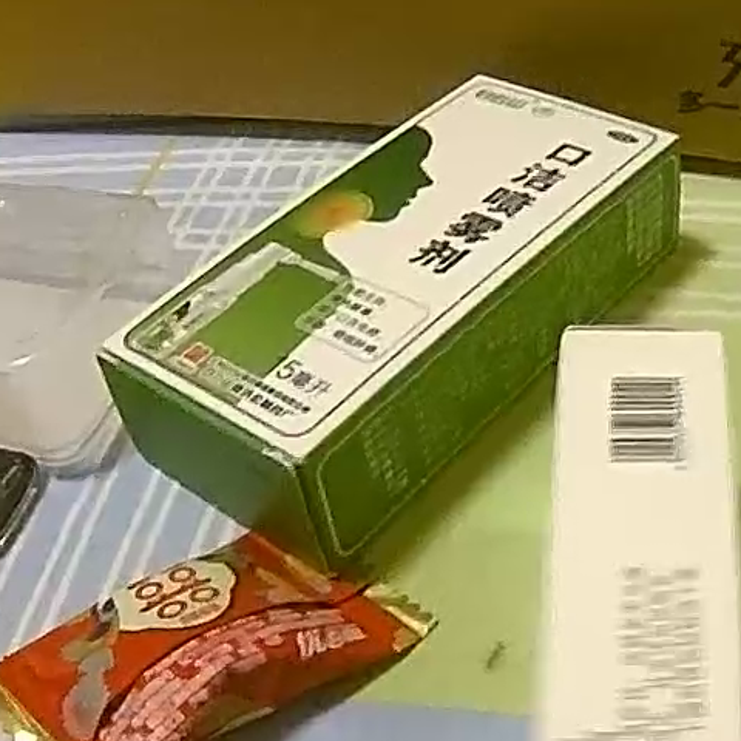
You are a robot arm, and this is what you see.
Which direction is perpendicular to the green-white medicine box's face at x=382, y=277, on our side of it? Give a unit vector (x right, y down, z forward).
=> (-0.16, -0.72, -0.67)
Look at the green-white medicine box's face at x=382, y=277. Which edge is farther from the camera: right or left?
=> Left.
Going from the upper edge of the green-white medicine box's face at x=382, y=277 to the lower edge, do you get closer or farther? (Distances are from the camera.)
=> Closer.
